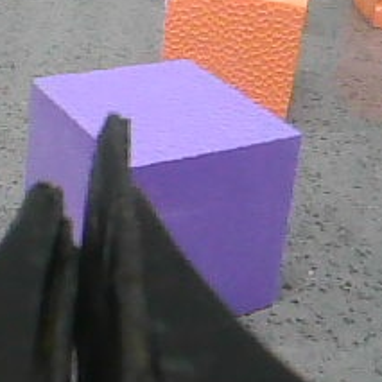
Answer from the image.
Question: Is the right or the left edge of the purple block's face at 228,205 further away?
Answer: The right edge.

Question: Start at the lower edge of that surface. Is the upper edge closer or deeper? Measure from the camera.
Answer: Closer.

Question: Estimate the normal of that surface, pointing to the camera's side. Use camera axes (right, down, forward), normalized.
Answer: x=0.57, y=0.46, z=-0.69

